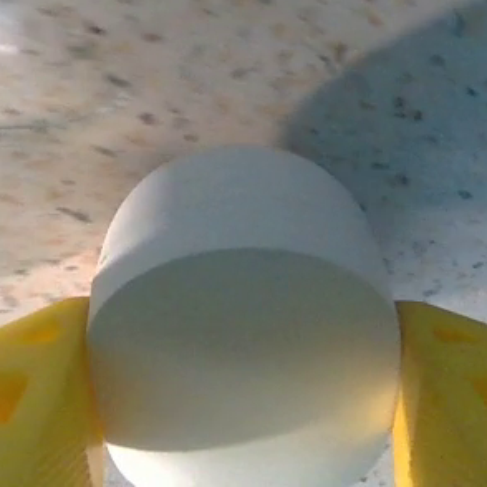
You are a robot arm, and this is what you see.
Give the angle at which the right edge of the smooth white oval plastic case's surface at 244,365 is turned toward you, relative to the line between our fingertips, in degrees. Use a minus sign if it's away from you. -2
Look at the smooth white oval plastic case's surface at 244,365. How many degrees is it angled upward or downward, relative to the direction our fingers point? Up by 7°
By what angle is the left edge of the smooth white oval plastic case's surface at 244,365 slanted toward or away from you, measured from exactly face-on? Toward by 3°
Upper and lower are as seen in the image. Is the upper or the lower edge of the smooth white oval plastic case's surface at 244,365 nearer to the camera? Upper
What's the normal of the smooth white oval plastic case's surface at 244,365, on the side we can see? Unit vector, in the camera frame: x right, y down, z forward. x=0.04, y=0.53, z=-0.84
